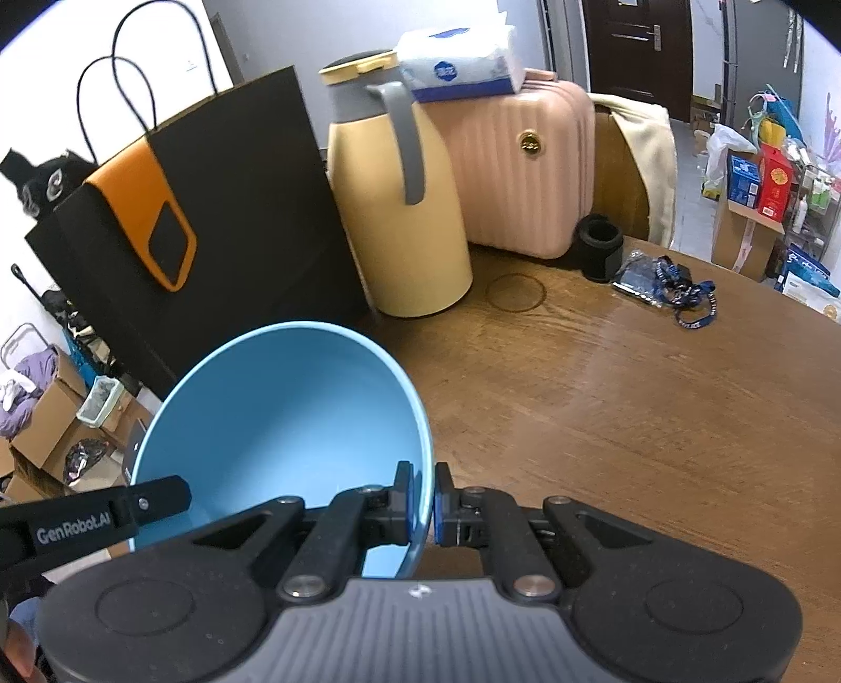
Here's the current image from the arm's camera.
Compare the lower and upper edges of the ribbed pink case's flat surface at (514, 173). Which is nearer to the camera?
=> Upper.
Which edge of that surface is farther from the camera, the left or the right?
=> Left.
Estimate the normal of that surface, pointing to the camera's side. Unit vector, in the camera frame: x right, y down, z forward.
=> [-0.54, 0.67, -0.51]
